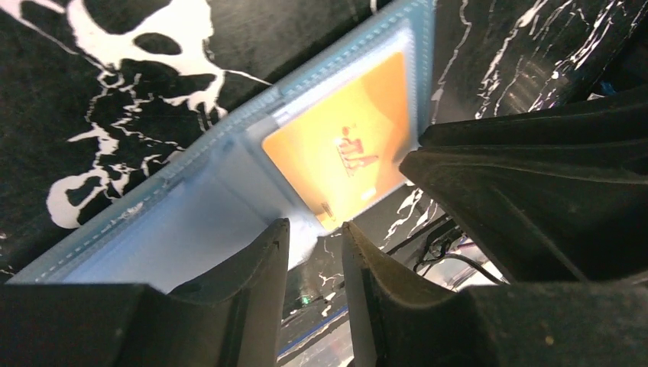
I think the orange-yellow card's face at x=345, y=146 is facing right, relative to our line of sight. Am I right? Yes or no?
yes
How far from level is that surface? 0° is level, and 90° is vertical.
3°
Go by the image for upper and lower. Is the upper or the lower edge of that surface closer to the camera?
upper
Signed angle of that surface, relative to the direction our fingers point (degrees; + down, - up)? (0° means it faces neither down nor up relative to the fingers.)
1
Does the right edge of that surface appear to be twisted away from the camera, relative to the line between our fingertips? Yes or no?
yes
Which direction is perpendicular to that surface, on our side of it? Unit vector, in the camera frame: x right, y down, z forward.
(0.52, 0.67, -0.53)
